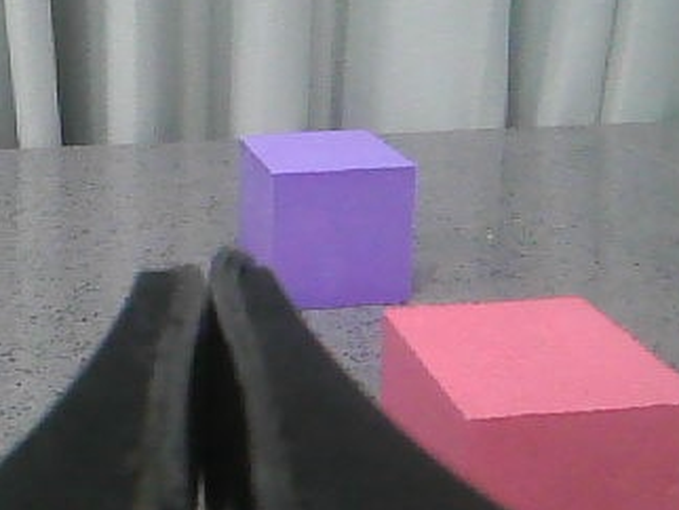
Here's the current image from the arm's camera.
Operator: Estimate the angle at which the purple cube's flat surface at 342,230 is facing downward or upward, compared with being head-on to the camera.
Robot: Downward by 22 deg
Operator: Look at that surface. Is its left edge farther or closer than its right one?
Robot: Closer
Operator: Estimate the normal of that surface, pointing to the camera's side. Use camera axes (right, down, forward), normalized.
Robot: [0.31, 0.38, -0.87]
